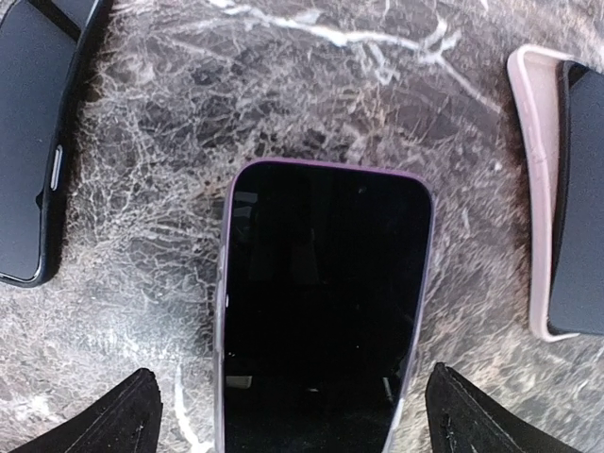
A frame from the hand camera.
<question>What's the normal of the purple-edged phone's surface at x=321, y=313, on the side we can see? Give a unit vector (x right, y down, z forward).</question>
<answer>[0.07, 0.07, -0.99]</answer>
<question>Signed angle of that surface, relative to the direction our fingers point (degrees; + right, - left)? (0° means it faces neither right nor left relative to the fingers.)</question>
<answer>3</answer>
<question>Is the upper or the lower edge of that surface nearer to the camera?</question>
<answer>upper</answer>
